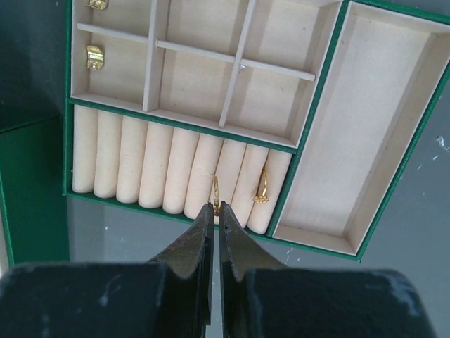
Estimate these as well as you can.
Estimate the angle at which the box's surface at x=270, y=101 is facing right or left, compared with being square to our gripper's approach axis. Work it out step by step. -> Normal (right, down, forward): [-0.06, 0.35, -0.94]
Fingers: [0.00, -0.76, 0.65]
Result: left by 5°
